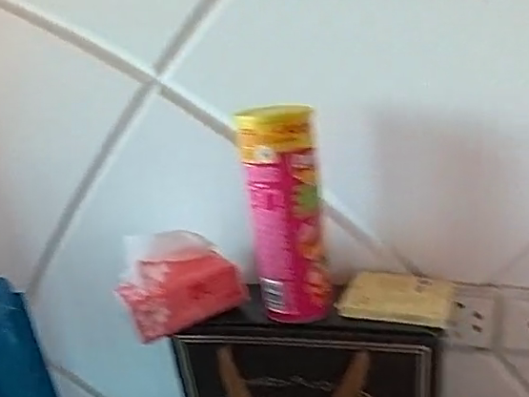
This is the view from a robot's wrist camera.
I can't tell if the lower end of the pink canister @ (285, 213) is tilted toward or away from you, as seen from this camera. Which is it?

Away from me.

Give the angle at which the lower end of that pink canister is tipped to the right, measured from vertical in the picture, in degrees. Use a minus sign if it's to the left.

7

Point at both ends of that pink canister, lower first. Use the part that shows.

(297, 322) and (271, 106)

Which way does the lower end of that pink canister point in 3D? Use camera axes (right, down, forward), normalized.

(0.12, 0.96, 0.24)

